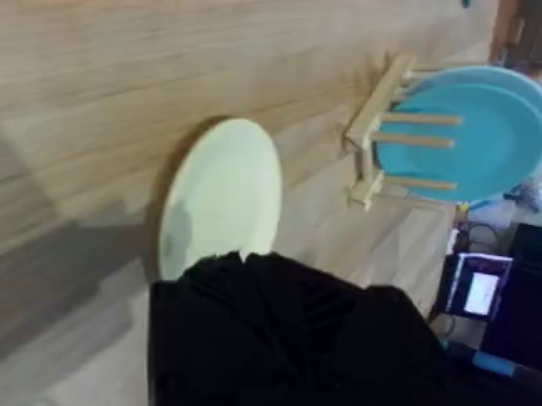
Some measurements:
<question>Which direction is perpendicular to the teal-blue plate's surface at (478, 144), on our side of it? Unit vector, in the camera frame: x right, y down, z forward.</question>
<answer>x=-0.30, y=0.61, z=-0.73</answer>
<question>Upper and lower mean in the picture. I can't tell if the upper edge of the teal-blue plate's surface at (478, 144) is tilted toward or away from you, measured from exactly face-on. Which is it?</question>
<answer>toward me</answer>
